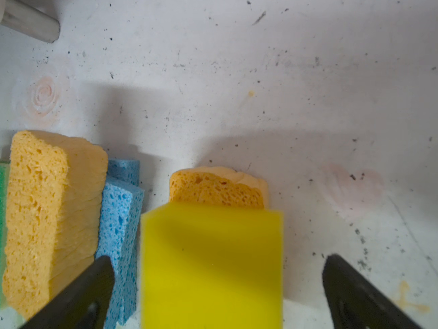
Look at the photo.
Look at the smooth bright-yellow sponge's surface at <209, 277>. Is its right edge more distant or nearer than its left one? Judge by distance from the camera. nearer
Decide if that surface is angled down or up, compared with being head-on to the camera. down
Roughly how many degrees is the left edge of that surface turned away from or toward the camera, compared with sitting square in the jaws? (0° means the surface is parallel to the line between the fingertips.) away from the camera by 16°
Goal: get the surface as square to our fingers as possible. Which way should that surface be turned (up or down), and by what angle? turn it down by 28°
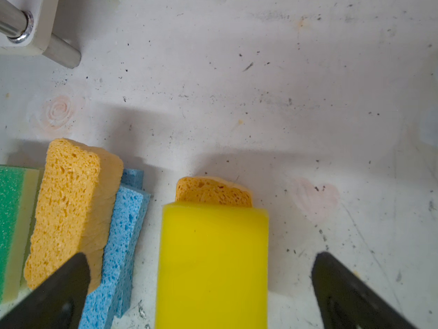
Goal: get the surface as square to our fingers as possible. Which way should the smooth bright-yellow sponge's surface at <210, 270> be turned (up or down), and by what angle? turn it down by 36°
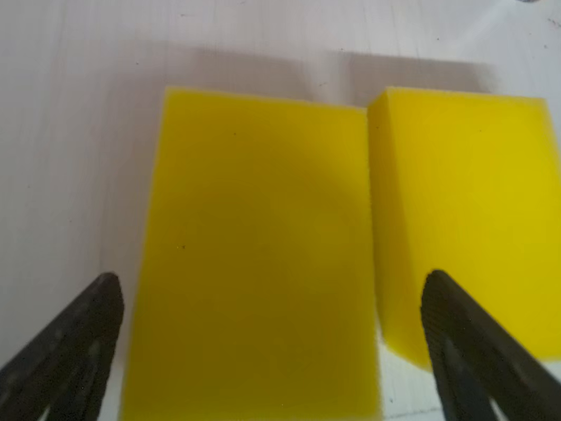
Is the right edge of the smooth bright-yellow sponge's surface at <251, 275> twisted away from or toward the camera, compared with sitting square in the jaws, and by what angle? away from the camera by 9°
